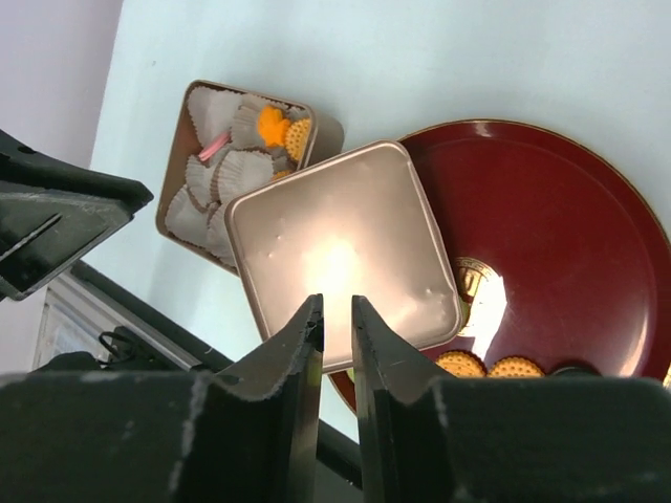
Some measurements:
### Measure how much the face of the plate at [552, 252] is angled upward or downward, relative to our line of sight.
Downward by 1 deg.

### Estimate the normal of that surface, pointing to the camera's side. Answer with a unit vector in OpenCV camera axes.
(-0.51, 0.01, -0.86)

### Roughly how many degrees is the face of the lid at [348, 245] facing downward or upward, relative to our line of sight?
Downward by 3 deg.

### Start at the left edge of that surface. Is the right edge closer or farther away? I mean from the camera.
Closer.

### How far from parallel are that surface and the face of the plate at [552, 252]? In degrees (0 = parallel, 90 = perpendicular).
13 deg.

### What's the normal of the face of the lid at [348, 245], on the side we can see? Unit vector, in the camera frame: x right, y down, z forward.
(-0.30, 0.07, -0.95)

